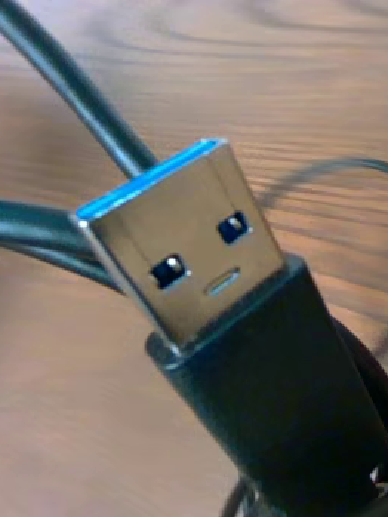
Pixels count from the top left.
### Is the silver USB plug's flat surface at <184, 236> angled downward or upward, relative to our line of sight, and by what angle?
downward by 8 degrees

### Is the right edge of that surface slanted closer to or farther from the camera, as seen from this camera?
farther from the camera

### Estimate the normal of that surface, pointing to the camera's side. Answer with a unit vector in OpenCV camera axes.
[0.22, 0.18, -0.96]

